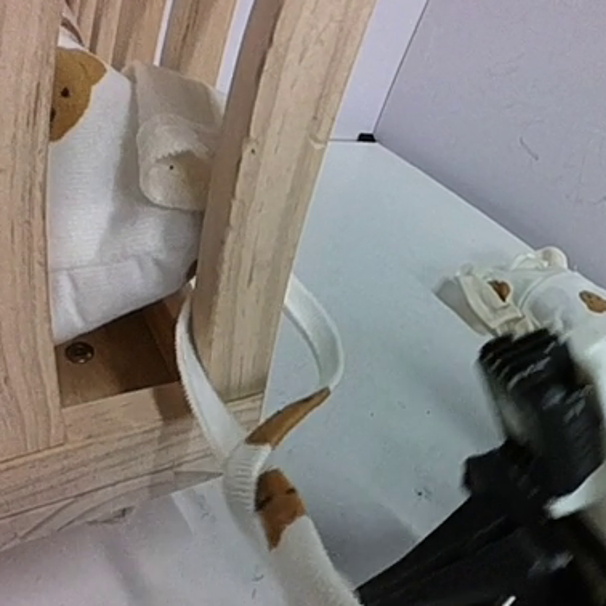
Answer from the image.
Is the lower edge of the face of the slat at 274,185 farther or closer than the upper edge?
farther

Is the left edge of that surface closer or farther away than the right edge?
closer

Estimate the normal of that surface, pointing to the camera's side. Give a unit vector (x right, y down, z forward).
x=0.49, y=0.55, z=-0.67

